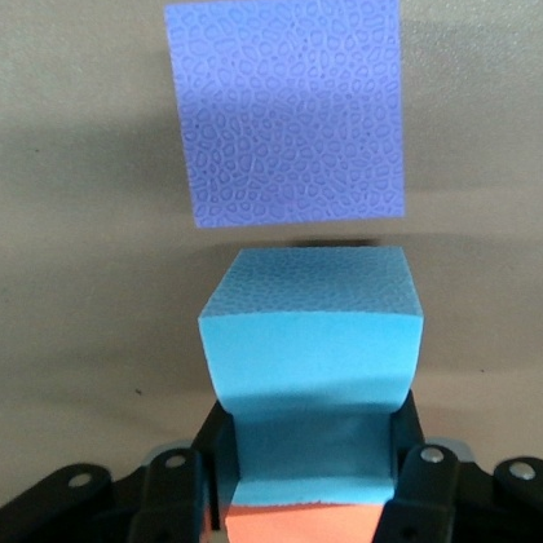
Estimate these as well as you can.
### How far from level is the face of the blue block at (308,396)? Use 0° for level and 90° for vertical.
4 deg

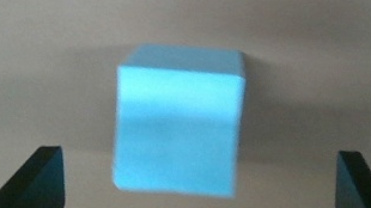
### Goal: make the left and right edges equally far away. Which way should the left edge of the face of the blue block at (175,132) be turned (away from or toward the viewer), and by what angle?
turn it toward the viewer by 5 deg

